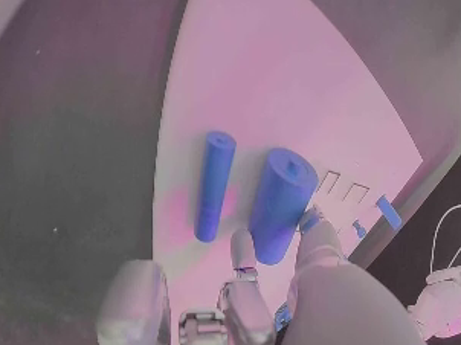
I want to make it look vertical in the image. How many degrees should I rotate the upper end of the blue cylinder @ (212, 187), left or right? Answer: turn it 10 degrees left
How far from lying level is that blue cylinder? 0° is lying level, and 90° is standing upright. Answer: 1 degree
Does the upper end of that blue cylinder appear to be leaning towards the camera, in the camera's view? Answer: yep
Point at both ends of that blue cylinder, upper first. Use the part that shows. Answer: (223, 132) and (204, 242)
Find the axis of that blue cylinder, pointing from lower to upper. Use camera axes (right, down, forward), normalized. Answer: (0.23, -0.84, -0.49)
